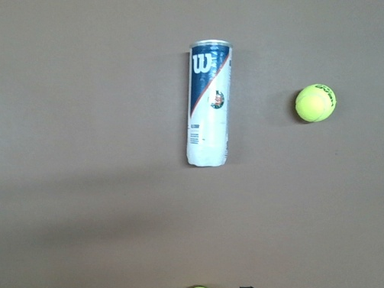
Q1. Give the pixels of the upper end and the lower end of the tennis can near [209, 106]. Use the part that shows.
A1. [213, 40] and [205, 166]

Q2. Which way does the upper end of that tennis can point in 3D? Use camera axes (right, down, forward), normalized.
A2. (0.06, -1.00, -0.07)

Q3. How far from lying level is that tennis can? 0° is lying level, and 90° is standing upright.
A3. 1 deg.

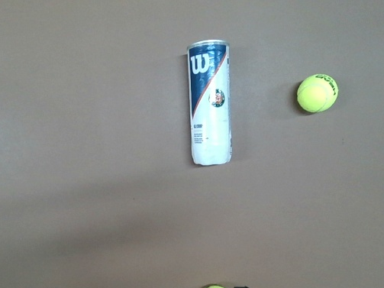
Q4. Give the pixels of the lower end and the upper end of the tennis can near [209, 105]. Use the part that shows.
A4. [213, 165] and [205, 40]

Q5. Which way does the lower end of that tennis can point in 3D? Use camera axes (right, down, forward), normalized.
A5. (0.08, 0.99, 0.06)

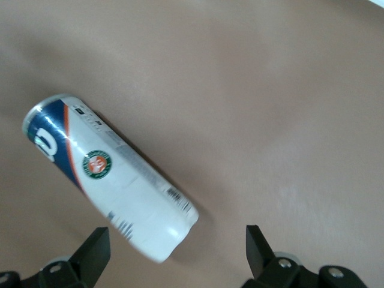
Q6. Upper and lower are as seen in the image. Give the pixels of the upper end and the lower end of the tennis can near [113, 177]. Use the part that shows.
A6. [39, 102] and [179, 243]

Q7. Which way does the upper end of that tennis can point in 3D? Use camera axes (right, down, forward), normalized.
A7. (-0.73, -0.66, 0.15)

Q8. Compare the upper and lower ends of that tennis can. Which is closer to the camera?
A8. Lower.

